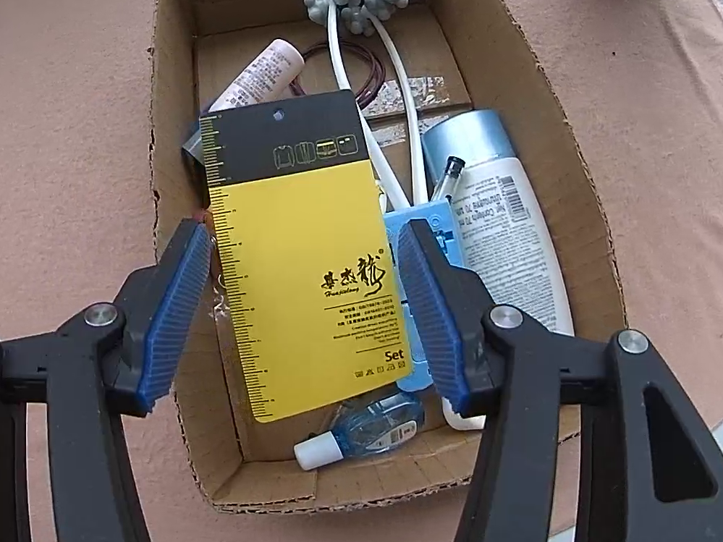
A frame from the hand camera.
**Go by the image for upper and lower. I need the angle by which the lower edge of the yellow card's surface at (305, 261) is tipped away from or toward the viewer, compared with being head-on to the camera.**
3 deg away.

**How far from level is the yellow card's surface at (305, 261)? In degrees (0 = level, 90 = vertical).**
15 deg.

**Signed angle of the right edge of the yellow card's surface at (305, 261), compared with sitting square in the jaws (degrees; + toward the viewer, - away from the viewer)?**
-5

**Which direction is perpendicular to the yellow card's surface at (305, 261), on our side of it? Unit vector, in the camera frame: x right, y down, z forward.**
(0.22, 0.07, -0.97)

